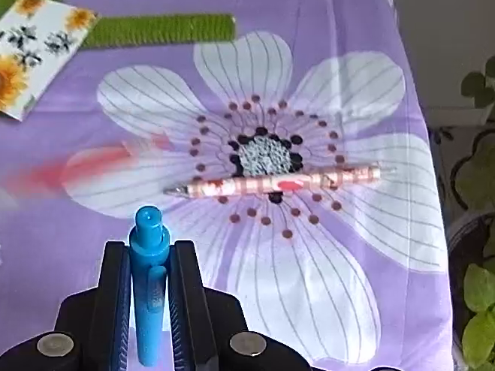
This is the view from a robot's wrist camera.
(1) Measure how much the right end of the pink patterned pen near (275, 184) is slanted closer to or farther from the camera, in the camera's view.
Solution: 5 degrees farther.
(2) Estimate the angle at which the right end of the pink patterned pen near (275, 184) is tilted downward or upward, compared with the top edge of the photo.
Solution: 5 degrees up.
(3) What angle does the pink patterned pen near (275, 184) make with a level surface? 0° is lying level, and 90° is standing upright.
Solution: 1 degree.
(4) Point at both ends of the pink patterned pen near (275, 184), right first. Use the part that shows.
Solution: (382, 174) and (168, 192)
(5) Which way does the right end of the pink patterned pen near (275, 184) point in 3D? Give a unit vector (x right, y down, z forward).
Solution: (1.00, -0.07, 0.02)
